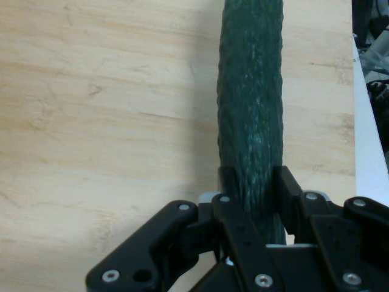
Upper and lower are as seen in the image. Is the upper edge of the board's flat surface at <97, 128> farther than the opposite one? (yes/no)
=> Yes.
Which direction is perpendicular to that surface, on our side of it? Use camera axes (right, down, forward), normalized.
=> [0.09, -0.37, -0.92]
